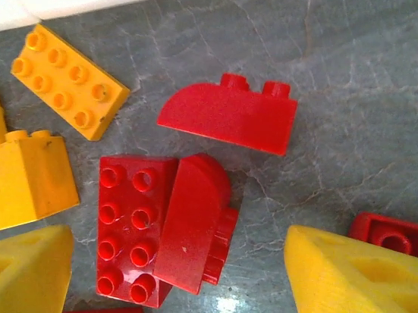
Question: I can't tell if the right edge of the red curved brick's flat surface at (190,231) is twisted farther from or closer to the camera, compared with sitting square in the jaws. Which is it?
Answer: Closer.

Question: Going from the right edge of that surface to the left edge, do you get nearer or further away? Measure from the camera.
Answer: Further away.

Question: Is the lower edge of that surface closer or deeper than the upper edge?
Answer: Deeper.

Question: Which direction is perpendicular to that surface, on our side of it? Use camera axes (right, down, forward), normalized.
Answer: (-0.21, 0.09, -0.97)

